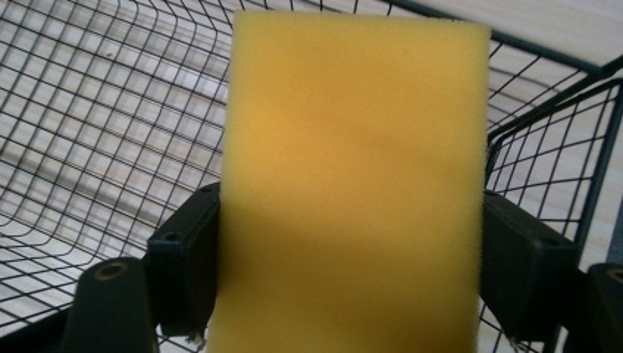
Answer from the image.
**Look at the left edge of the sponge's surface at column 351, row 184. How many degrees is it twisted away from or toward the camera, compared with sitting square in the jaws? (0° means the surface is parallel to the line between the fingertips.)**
1 degree away from the camera

